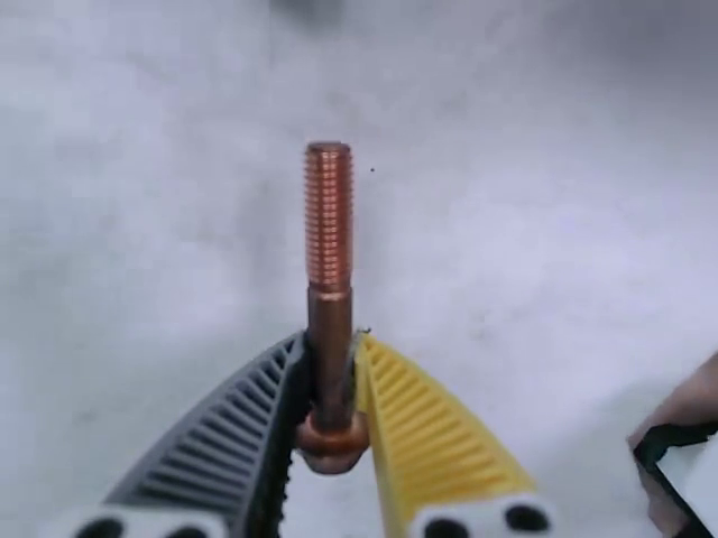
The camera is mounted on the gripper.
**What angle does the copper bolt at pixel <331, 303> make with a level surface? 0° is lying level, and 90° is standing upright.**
6°

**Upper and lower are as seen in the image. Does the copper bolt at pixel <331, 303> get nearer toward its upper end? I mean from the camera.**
yes

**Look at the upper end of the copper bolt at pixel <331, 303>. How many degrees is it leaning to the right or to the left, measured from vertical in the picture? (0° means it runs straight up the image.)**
2° left

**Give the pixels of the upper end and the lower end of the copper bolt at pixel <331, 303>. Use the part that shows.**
<325, 142> and <337, 473>

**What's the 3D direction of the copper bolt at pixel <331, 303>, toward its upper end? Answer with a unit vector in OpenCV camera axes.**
x=-0.01, y=-0.93, z=-0.37

